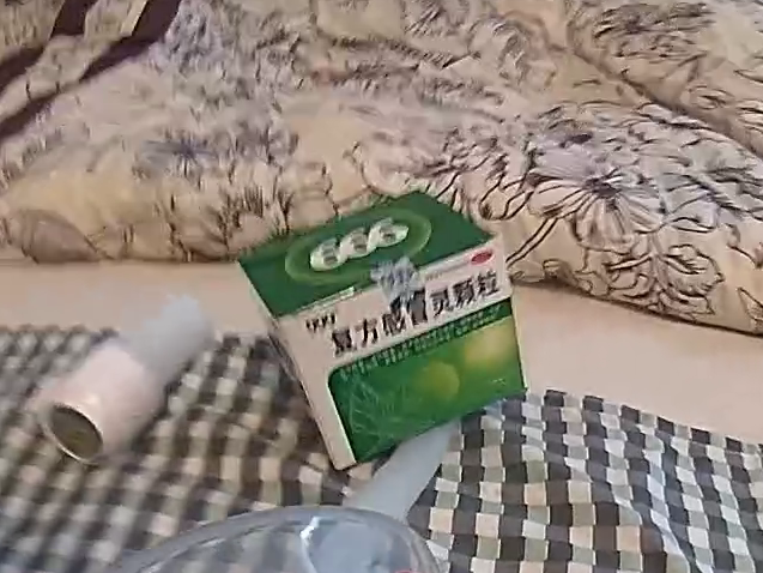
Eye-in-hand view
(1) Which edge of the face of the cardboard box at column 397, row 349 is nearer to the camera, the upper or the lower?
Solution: upper
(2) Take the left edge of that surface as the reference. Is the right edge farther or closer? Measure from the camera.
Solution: farther
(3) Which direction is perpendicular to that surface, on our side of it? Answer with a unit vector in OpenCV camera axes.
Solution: [0.35, 0.38, -0.86]
